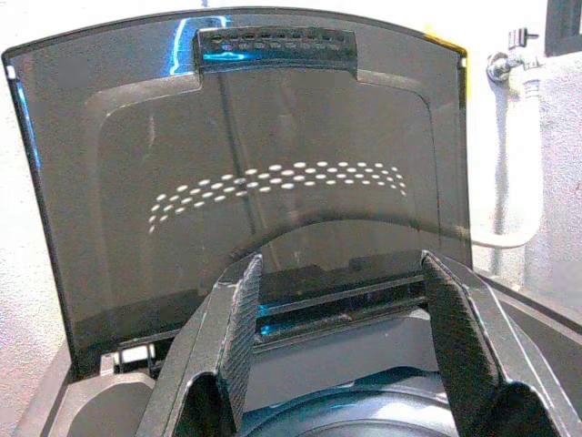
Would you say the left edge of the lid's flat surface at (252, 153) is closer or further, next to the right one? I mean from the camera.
Closer.
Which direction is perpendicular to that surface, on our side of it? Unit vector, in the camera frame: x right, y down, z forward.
x=0.32, y=0.22, z=-0.92
